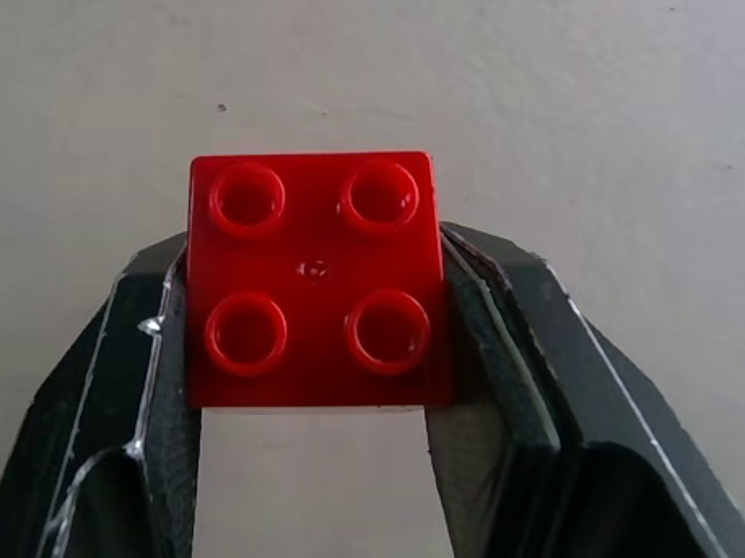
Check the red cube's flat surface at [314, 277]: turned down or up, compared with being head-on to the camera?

up

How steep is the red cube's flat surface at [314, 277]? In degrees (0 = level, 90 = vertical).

9 deg

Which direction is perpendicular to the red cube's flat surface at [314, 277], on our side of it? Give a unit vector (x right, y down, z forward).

x=0.09, y=-0.18, z=-0.98

